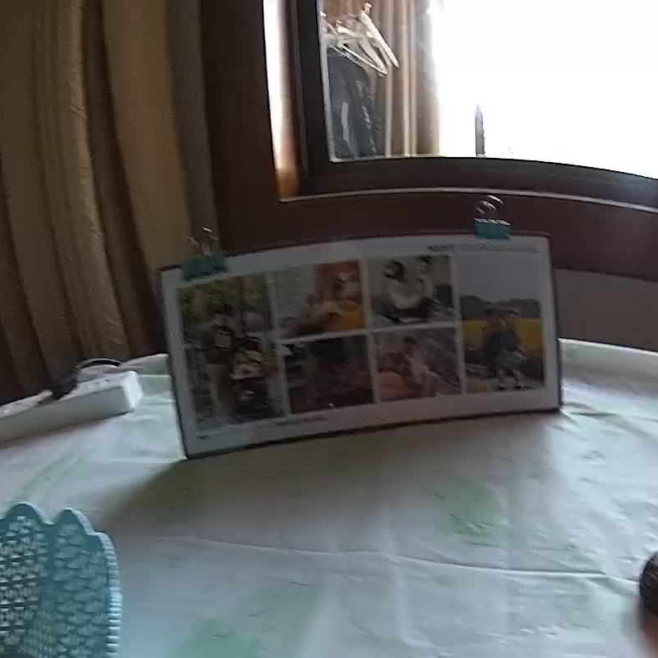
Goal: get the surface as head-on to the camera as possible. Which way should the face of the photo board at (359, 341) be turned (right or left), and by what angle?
Turn it 6° left.
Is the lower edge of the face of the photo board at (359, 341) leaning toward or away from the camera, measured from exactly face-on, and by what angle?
1° toward.
